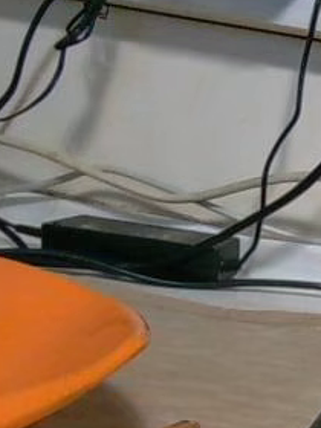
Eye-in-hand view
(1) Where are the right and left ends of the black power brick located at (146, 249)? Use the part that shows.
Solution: (237, 271) and (42, 225)
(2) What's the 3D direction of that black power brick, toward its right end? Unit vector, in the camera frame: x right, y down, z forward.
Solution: [0.88, 0.21, -0.42]
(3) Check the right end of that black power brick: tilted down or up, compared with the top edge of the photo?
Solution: down
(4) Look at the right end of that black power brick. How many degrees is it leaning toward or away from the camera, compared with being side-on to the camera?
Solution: 26 degrees toward
